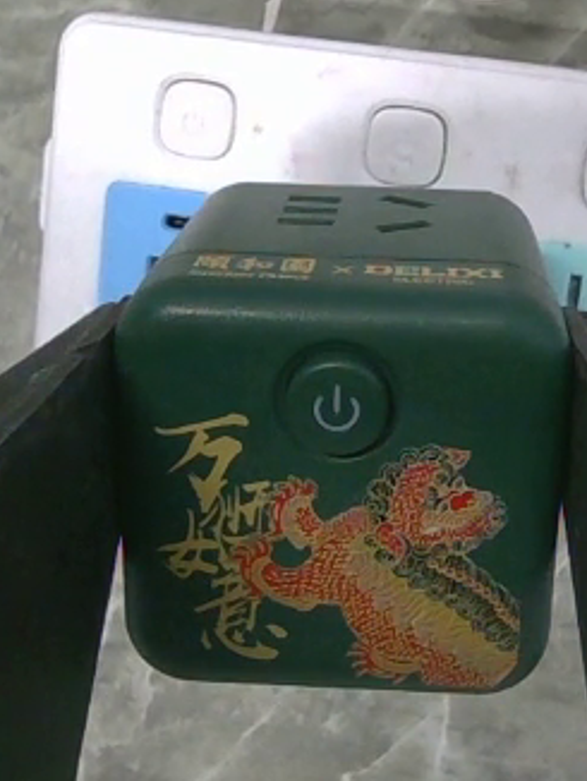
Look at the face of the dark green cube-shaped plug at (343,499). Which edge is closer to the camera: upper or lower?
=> Upper.
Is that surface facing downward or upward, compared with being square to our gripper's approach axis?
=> Up.
